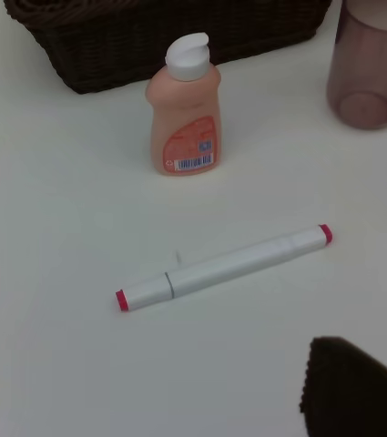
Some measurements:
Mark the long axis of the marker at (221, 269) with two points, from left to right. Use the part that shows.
(119, 302) and (332, 233)
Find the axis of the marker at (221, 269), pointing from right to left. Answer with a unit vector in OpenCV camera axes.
(-0.93, 0.30, -0.23)
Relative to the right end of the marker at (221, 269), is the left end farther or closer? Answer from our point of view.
closer
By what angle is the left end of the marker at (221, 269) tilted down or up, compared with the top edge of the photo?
down by 18°
